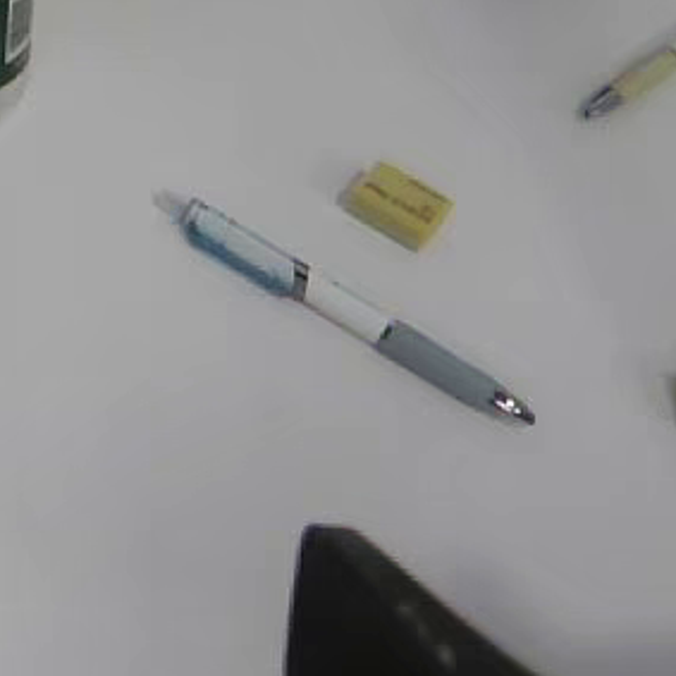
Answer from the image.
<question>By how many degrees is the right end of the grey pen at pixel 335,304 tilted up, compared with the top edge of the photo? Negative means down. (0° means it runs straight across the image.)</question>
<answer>-31</answer>
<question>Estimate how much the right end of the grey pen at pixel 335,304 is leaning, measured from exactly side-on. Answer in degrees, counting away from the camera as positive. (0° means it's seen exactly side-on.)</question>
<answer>-5</answer>
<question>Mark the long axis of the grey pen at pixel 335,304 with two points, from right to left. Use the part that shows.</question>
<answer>533,422 and 156,197</answer>
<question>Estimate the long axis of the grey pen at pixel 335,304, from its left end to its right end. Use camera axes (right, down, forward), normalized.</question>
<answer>[0.84, 0.53, -0.07]</answer>
